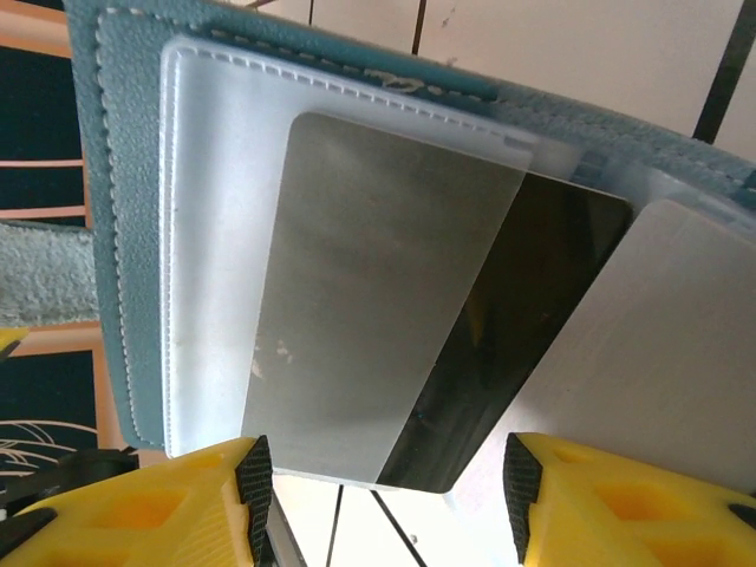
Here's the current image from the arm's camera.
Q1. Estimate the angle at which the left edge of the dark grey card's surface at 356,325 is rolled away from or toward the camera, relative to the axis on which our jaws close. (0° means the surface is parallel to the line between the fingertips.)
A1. 4° toward the camera

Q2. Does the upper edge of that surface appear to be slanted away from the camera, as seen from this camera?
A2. No

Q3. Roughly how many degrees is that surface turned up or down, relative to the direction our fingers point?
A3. 9° down

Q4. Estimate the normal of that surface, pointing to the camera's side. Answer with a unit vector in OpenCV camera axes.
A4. x=0.08, y=0.57, z=-0.82

